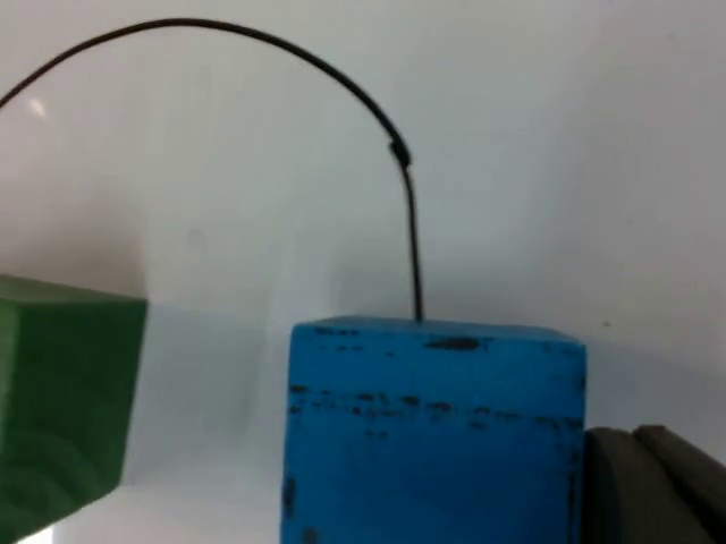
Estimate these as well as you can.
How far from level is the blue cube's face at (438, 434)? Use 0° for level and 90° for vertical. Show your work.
Normal (right, down, forward): [-0.17, -0.10, -0.98]
Up: [-0.16, -0.06, -0.98]
Result: 2 degrees
